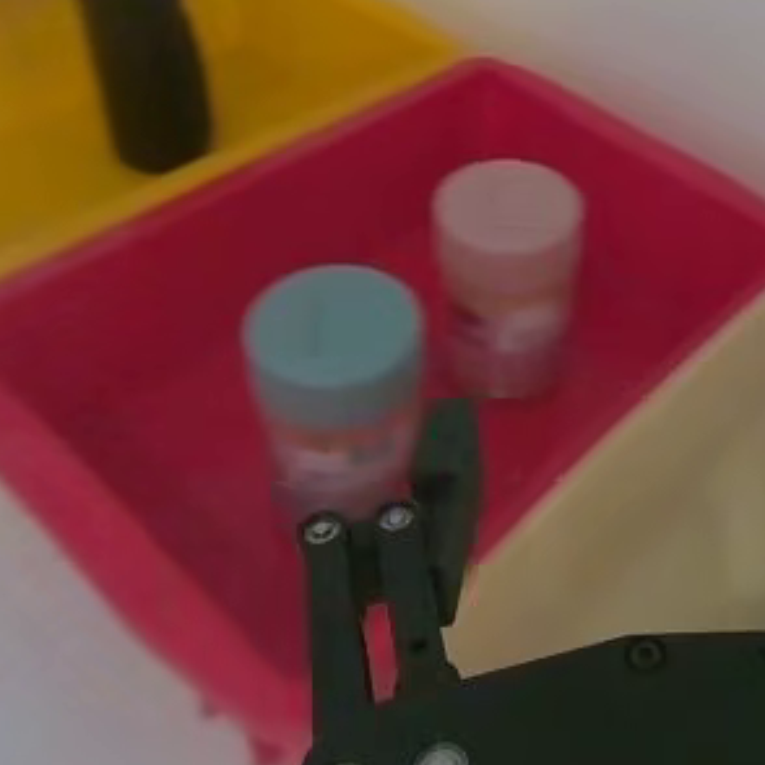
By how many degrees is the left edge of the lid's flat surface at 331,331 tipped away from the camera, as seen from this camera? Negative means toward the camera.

7

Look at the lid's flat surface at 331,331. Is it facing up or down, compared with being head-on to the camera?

up

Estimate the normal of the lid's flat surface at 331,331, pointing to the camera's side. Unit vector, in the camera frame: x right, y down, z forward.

(-0.06, -0.57, -0.82)

